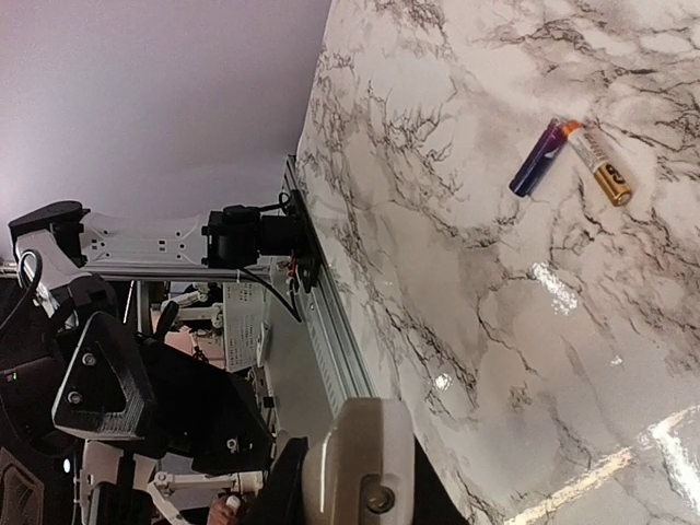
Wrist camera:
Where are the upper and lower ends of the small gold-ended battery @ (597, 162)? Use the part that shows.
(566, 123) and (626, 203)

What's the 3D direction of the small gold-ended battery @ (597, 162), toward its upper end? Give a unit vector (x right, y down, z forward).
(-0.22, -0.83, 0.51)

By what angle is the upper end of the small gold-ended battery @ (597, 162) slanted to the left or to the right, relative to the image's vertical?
37° to the left.

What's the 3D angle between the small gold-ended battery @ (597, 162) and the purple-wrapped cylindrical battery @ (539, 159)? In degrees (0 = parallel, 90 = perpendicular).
84°.

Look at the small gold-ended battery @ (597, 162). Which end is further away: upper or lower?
The upper end.

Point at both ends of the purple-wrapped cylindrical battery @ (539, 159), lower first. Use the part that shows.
(516, 194) and (562, 123)

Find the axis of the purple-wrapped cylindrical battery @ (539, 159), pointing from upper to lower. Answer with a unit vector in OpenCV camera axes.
(-0.27, 0.63, 0.73)

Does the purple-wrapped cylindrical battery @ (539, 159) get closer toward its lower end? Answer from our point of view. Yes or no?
No.

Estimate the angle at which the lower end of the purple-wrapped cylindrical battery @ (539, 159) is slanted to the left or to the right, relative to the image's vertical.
33° to the left.

